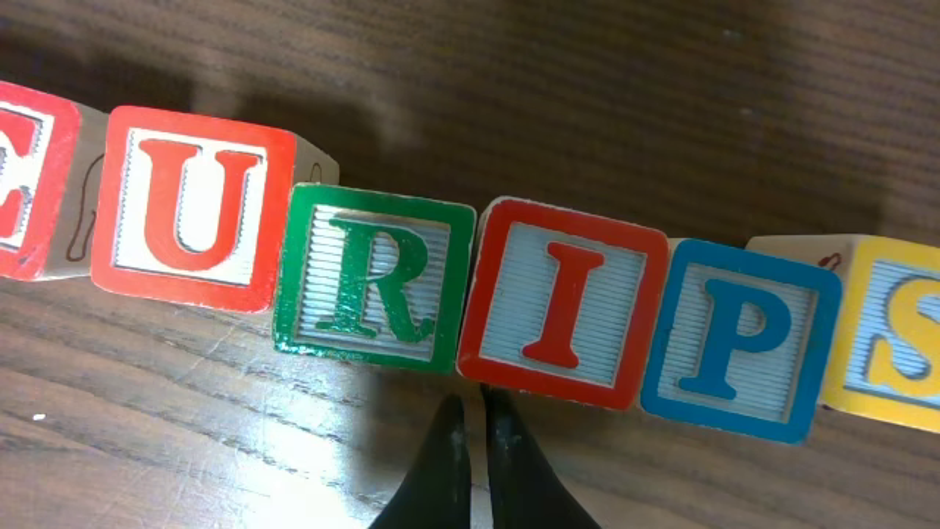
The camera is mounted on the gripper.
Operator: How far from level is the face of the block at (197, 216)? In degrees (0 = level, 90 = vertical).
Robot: 1°
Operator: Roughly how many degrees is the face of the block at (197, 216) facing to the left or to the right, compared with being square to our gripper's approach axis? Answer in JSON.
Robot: {"direction": "right", "degrees": 3}
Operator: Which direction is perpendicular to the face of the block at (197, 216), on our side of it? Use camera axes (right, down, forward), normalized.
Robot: (0.05, 0.04, -1.00)
